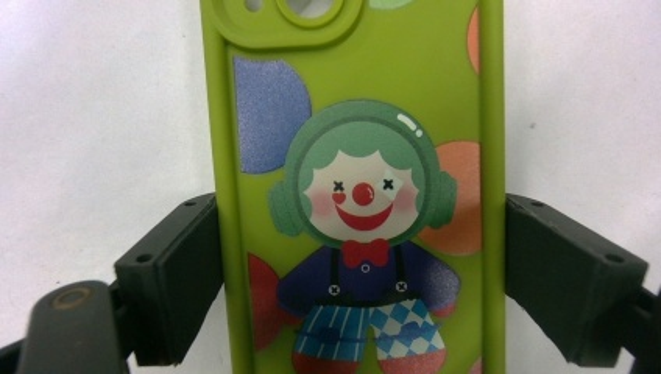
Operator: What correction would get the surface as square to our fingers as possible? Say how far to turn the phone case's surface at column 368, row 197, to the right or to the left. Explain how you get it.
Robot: Normal (right, down, forward): [-0.02, 0.10, -0.99]
Fingers: [0.00, -0.32, 0.95]
Result: turn it to the right by 1 deg
